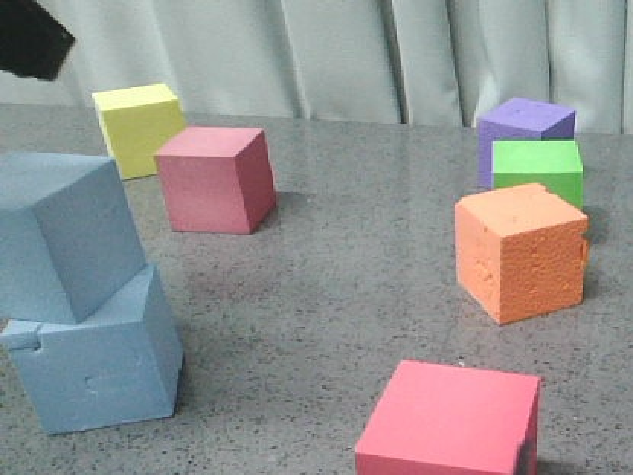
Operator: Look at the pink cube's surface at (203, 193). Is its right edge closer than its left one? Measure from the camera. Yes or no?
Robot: Yes.
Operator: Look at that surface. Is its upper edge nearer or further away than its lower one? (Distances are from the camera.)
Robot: Nearer.
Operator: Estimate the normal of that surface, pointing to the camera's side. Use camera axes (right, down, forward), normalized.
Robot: (-0.27, 0.45, -0.85)
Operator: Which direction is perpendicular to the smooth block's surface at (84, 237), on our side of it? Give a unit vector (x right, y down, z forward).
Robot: (0.91, 0.02, -0.41)
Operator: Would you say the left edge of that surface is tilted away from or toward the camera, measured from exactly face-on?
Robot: Toward.
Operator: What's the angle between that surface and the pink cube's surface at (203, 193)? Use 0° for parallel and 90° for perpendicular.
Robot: 84°.
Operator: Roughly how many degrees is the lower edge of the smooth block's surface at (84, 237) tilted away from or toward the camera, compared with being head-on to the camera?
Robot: 1° away.
